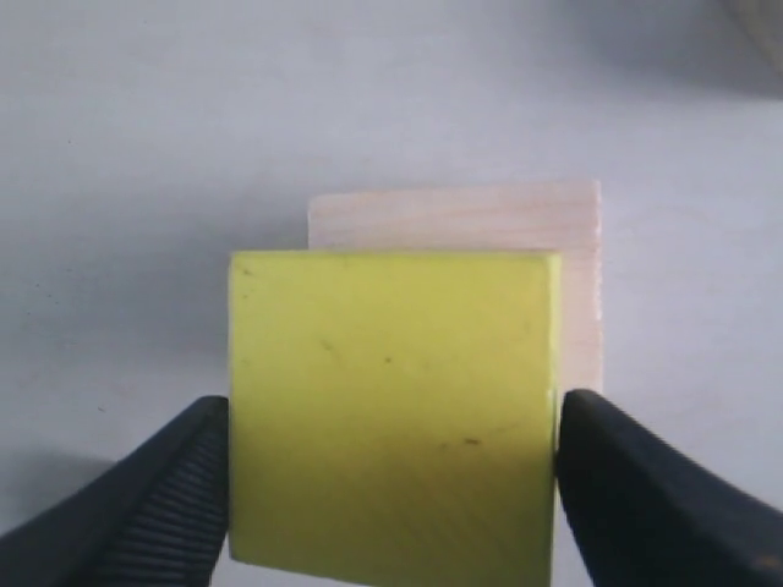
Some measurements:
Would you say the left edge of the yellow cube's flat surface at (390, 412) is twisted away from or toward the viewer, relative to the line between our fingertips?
Away from the viewer

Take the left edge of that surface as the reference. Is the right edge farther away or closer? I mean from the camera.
Closer

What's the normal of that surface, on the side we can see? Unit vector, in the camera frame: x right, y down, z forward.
[-0.21, 0.03, -0.98]

